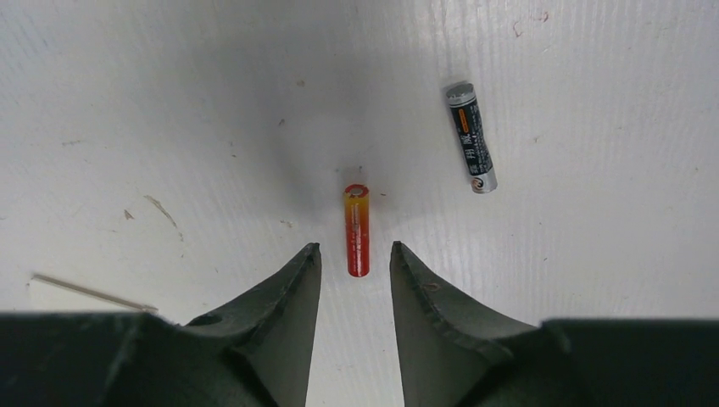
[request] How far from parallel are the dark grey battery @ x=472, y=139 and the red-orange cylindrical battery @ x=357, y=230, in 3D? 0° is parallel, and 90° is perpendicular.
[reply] 22 degrees
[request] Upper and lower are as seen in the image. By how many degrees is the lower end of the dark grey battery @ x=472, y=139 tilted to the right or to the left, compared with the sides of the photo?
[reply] to the right by 15 degrees
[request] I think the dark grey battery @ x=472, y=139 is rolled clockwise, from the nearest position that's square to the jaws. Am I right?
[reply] no
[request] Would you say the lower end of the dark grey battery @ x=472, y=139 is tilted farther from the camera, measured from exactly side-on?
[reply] yes
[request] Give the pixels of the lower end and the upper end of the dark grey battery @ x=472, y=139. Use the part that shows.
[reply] x=486, y=192 and x=456, y=84
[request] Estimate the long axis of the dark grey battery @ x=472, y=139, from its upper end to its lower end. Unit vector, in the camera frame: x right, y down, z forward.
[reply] x=0.39, y=0.79, z=0.47
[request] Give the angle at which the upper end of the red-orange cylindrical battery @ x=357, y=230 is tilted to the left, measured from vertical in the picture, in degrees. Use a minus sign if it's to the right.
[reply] 1
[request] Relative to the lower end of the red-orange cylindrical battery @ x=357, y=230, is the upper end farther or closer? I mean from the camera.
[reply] closer
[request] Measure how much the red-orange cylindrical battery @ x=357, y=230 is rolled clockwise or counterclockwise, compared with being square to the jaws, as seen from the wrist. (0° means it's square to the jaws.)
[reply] 0 degrees
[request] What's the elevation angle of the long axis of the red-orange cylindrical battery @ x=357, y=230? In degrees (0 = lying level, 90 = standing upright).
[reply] 2 degrees
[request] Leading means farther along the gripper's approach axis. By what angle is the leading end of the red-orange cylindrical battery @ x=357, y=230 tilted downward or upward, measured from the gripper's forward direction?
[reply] upward by 70 degrees
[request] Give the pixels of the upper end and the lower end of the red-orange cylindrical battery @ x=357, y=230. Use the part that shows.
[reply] x=356, y=184 and x=358, y=276
